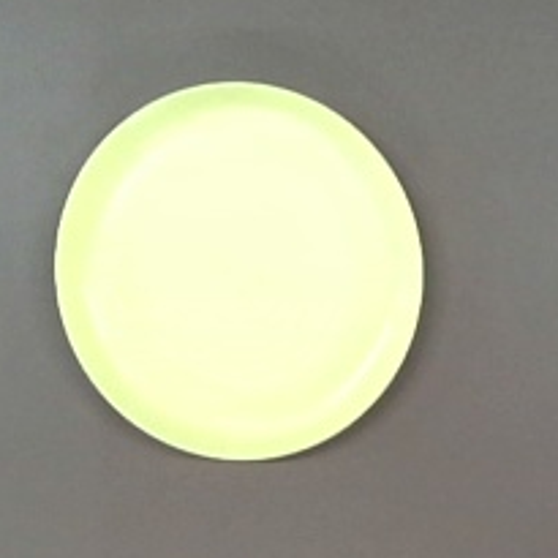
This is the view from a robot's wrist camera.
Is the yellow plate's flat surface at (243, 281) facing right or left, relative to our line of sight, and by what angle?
6° left

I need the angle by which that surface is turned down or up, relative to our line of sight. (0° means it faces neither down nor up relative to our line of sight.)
0°

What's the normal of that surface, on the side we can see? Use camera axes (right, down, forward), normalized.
[-0.07, -0.01, -1.00]

